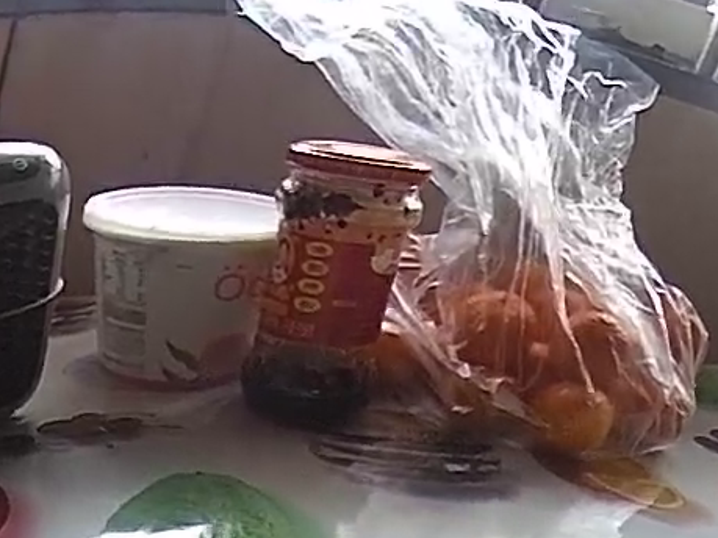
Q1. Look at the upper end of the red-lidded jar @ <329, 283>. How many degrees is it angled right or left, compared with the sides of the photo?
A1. right by 13°

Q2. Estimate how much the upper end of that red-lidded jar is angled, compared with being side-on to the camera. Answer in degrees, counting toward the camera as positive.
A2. 15

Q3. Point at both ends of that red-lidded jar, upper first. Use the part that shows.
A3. <366, 144> and <299, 424>

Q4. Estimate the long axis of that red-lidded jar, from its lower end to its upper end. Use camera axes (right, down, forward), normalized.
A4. (0.20, -0.95, -0.24)

